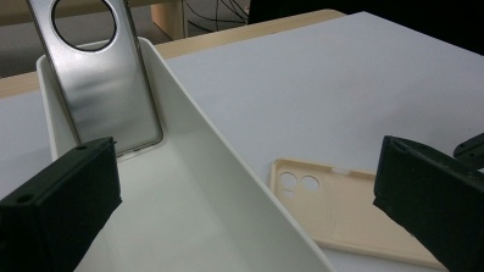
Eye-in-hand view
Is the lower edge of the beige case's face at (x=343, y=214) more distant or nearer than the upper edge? nearer
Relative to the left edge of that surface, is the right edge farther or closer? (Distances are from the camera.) farther
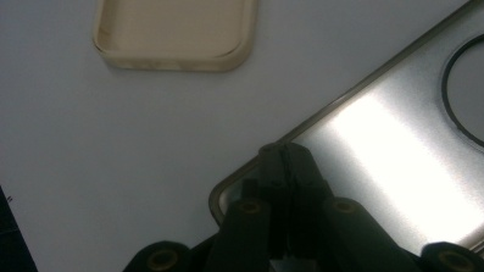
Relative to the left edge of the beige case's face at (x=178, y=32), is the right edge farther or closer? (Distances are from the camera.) closer
